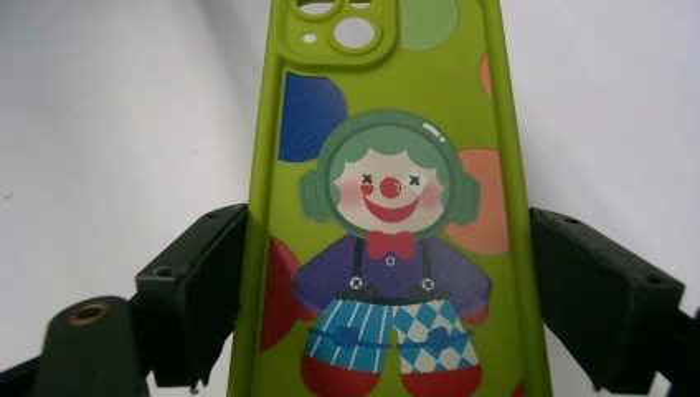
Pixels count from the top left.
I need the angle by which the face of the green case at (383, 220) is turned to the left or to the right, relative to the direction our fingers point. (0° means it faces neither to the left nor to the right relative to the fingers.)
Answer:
2 deg to the left
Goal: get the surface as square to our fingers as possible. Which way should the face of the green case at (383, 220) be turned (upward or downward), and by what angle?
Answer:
Turn it 34 deg downward
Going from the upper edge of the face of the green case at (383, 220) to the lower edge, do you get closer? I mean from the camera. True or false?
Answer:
True
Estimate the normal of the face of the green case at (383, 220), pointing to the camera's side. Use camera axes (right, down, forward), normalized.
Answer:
x=-0.02, y=-0.29, z=-0.96
